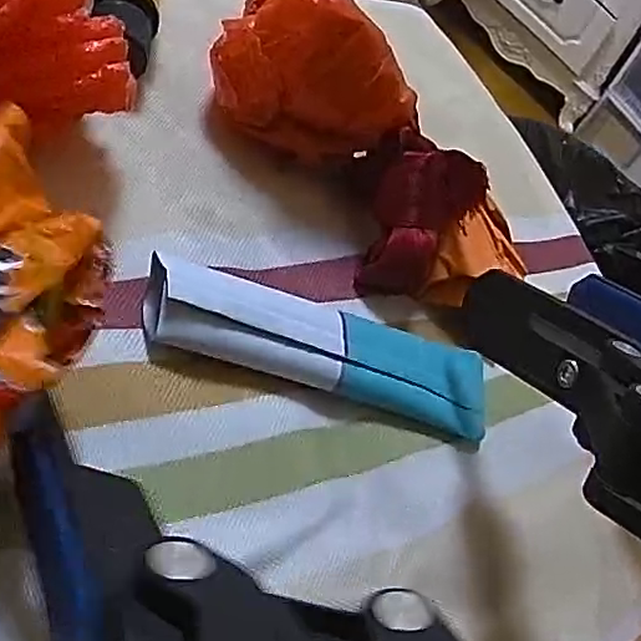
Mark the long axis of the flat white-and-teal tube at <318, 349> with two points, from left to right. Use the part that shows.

<139, 292> and <493, 406>

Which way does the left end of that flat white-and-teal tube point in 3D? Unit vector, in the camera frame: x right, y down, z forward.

(-0.82, -0.27, -0.51)

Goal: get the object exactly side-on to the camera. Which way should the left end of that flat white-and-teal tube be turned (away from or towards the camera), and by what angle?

Turn it 34° away from the camera.

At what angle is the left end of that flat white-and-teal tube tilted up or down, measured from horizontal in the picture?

18° up.

